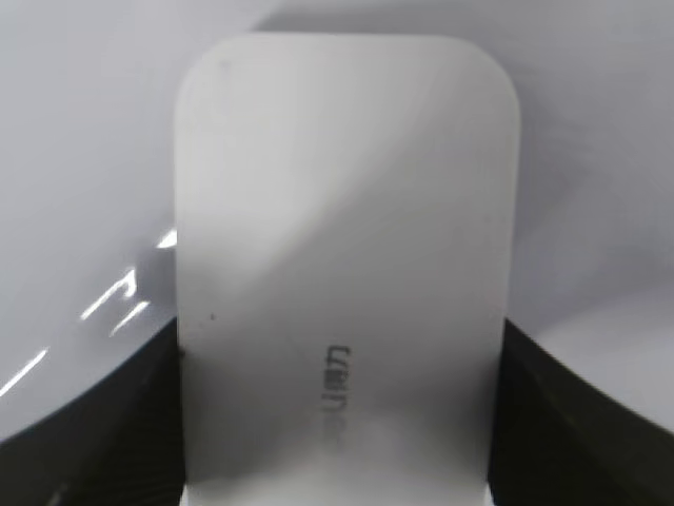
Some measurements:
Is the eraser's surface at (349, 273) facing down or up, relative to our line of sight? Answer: Down.
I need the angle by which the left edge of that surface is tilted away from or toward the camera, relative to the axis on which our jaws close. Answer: 2° away from the camera.
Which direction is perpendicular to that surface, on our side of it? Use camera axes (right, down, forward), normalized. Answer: [-0.01, 0.19, -0.98]
